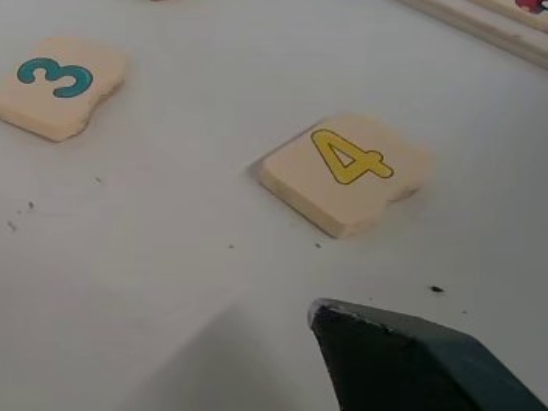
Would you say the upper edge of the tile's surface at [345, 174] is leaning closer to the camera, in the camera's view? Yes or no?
No.
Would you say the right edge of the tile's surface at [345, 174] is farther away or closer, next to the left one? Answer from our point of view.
Farther away.
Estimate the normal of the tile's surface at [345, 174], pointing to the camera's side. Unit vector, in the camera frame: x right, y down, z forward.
x=0.26, y=-0.66, z=-0.70
